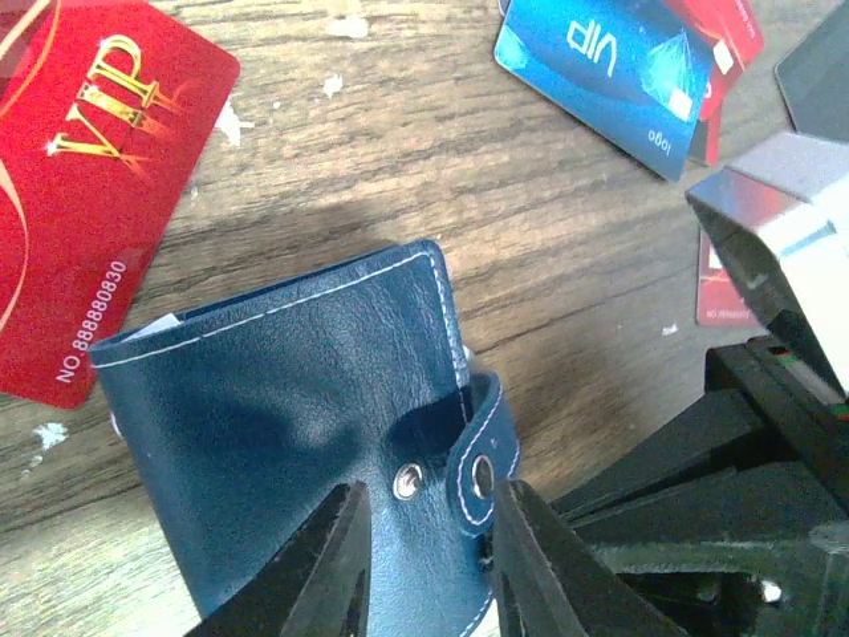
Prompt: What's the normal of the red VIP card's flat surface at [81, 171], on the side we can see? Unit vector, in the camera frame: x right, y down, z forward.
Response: [0.45, 0.04, -0.89]

